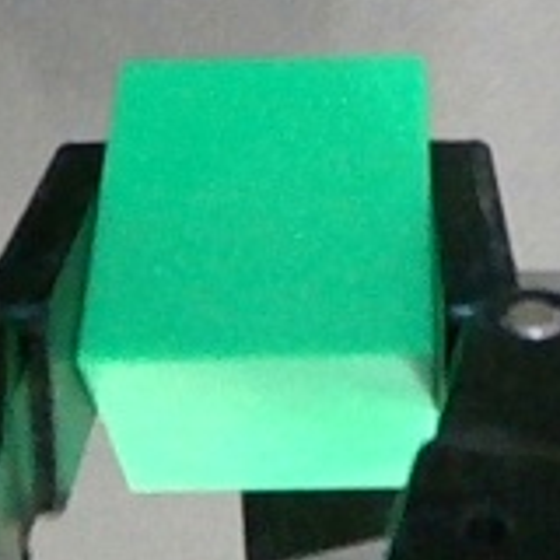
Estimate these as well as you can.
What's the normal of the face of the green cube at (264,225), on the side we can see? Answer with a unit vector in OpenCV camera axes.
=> x=-0.05, y=-0.45, z=-0.89
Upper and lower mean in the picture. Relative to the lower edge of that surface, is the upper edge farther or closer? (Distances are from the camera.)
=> farther
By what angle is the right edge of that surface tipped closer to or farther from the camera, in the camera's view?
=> 4 degrees closer
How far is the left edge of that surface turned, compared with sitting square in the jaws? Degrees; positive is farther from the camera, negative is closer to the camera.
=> 0
